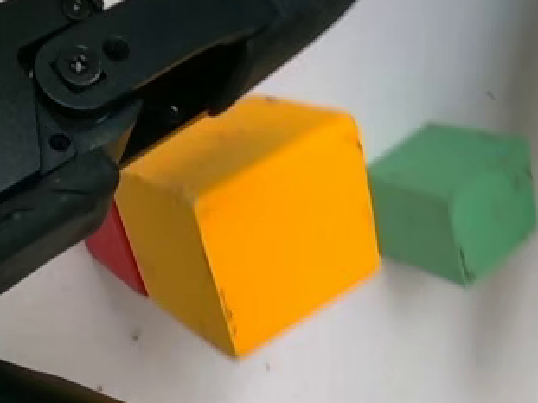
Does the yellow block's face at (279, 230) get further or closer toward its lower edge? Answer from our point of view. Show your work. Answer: Normal (right, down, forward): x=0.60, y=0.22, z=-0.77
Result: further
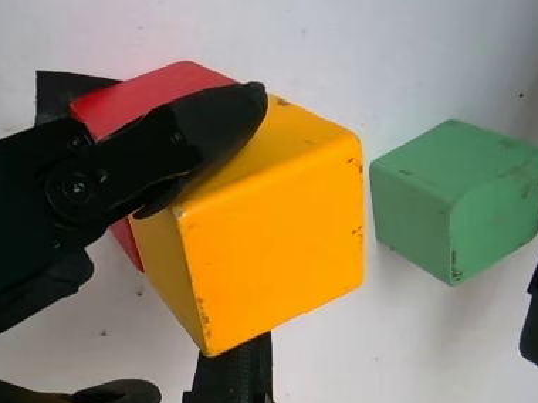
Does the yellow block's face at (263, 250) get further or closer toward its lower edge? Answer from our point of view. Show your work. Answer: Normal (right, down, forward): x=0.54, y=0.36, z=-0.76
Result: further
